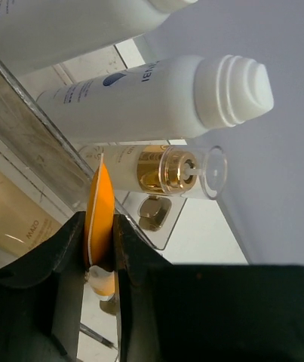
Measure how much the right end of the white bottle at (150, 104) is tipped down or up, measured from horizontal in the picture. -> 9° up
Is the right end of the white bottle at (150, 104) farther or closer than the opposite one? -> closer
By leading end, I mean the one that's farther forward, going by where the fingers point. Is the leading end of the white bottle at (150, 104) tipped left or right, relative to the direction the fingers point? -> left
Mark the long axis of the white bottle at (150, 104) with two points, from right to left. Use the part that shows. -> (273, 84) and (42, 122)
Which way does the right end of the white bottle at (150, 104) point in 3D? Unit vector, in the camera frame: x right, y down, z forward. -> x=0.84, y=0.03, z=-0.54
